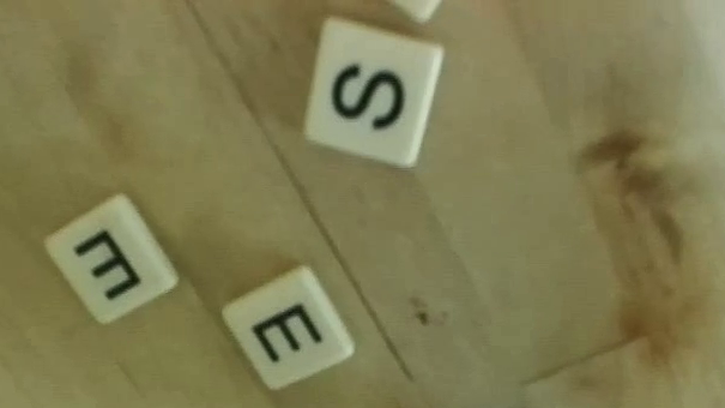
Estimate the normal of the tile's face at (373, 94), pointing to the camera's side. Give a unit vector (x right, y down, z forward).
(-0.14, 0.25, -0.96)
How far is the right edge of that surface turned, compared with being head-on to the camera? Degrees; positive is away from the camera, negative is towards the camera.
-8
